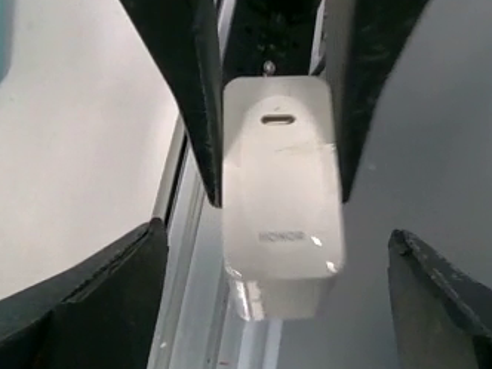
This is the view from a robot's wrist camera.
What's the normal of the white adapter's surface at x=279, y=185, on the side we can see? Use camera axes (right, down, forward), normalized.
[-0.06, -0.39, -0.92]
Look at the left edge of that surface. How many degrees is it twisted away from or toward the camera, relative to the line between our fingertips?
2 deg toward
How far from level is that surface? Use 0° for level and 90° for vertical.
18 deg
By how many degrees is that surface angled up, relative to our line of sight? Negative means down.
23
